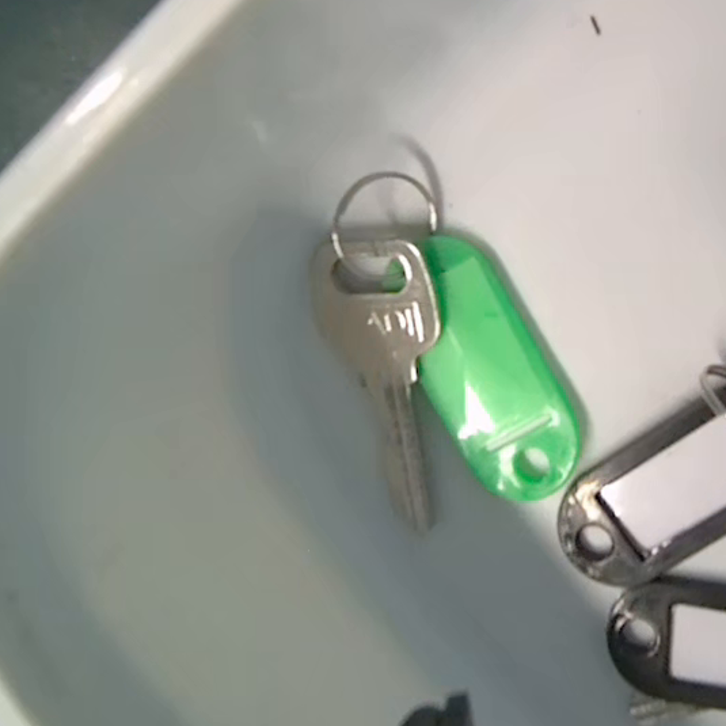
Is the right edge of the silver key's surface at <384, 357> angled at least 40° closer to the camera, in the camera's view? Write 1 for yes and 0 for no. 0
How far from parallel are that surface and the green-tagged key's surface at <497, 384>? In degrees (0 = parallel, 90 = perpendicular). 3°
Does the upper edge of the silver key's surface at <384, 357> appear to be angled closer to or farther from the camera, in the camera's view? closer
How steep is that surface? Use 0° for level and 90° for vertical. 3°
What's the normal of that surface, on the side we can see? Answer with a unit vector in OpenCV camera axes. x=-0.34, y=0.32, z=-0.88
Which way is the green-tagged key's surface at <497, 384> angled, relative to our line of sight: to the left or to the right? left
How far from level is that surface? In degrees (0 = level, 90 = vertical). 3°
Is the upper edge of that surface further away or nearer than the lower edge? nearer
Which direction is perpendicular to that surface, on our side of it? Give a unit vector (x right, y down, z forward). x=-0.32, y=0.29, z=-0.90
